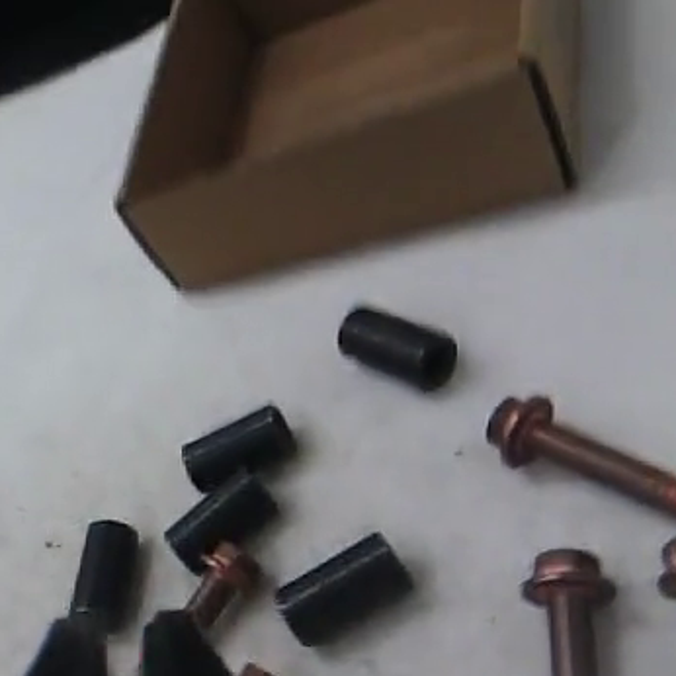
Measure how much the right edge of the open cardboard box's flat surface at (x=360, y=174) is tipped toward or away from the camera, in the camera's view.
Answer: 7° toward the camera
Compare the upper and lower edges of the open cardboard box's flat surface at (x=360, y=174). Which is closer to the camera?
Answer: the upper edge
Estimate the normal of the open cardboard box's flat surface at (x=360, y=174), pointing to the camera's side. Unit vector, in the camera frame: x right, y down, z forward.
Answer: x=-0.12, y=0.73, z=-0.67
